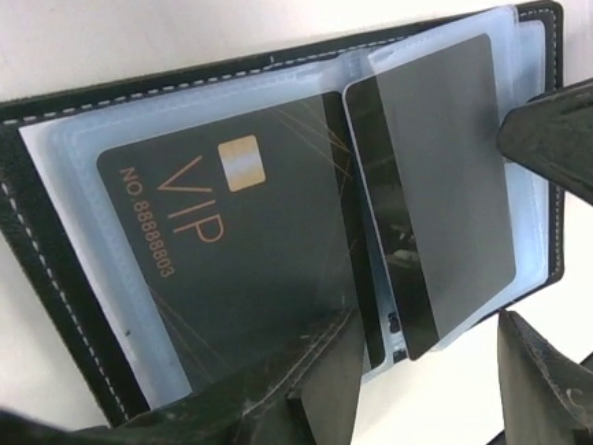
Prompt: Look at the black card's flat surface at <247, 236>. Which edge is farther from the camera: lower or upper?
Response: the lower edge

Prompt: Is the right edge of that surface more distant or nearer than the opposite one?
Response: more distant

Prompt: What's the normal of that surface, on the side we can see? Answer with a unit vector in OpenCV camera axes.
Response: (0.42, 0.30, -0.85)

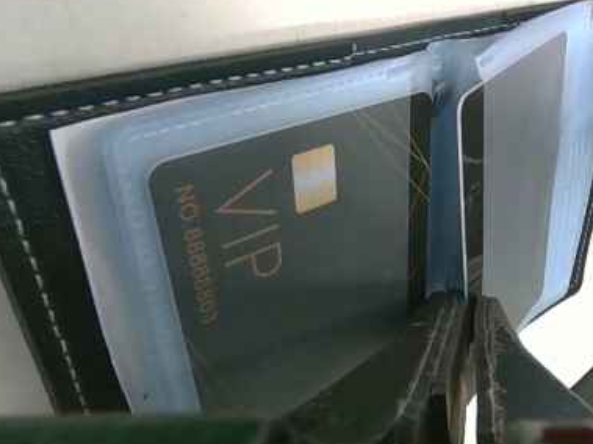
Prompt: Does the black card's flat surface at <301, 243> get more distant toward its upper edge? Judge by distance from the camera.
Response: nope

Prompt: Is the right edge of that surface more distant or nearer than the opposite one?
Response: more distant

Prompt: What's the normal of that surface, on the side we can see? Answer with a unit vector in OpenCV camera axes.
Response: (0.53, 0.37, -0.76)

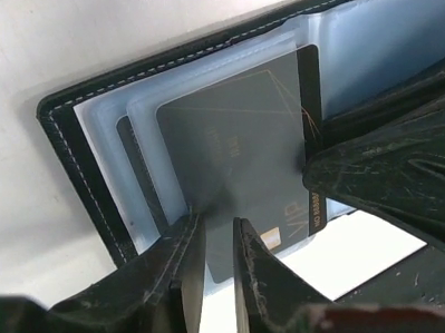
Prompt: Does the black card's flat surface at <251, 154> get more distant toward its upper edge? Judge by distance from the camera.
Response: nope

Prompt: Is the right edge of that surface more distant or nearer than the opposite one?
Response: more distant

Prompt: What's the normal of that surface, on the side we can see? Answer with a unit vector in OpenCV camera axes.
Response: (0.44, 0.50, -0.75)

